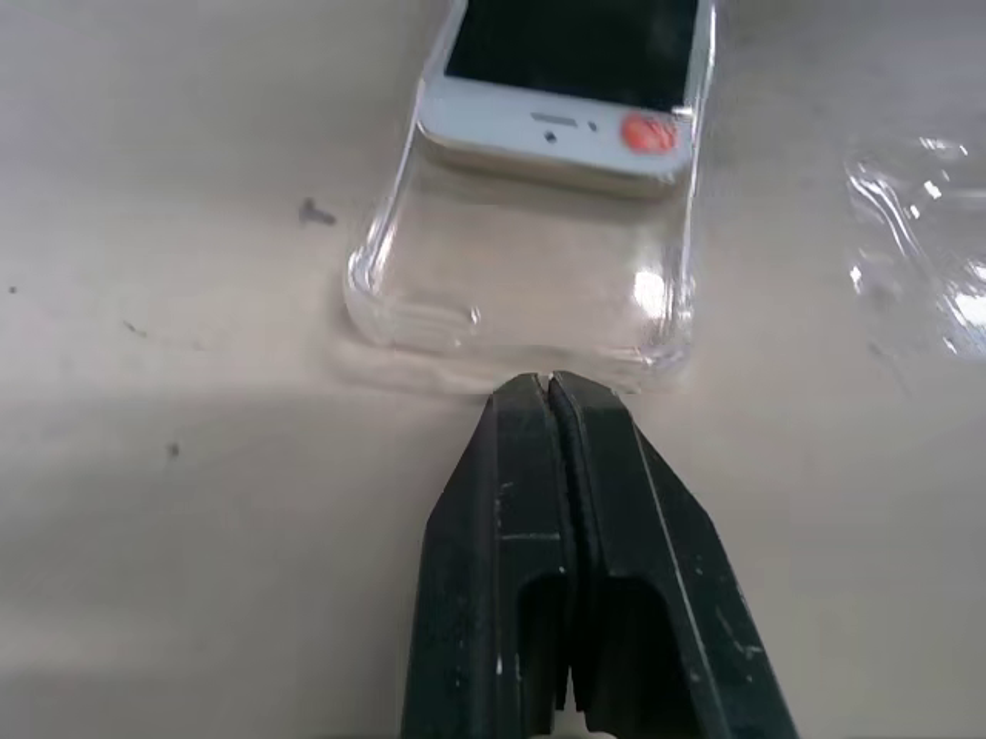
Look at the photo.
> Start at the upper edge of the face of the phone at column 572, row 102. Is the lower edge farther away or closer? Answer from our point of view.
Closer.
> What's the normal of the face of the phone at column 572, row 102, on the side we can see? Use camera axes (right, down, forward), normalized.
[0.04, -0.39, -0.92]
